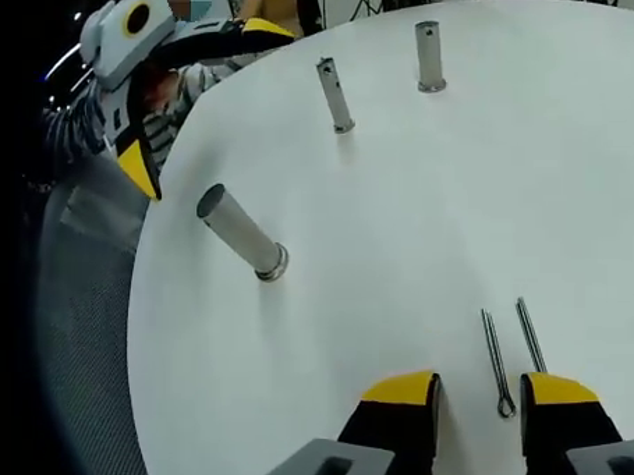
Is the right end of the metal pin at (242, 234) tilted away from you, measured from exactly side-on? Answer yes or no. Yes
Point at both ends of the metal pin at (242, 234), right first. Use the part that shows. (283, 272) and (204, 195)
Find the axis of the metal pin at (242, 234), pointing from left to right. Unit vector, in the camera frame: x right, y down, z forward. [0.41, 0.50, 0.76]
